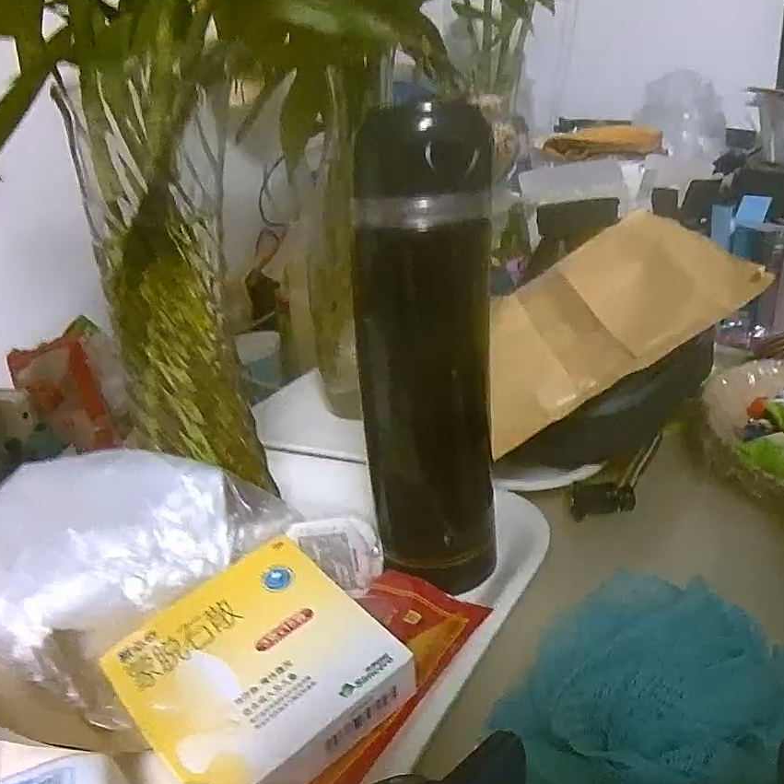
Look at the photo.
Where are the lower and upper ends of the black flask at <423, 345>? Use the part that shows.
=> <441, 597> and <426, 96>
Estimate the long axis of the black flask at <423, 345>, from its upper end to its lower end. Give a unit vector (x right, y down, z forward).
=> [0.08, 0.93, 0.36]
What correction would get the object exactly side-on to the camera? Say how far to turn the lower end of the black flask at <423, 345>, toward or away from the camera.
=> Turn it 20° toward the camera
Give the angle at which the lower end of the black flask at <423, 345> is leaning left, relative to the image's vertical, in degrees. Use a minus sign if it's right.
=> -2
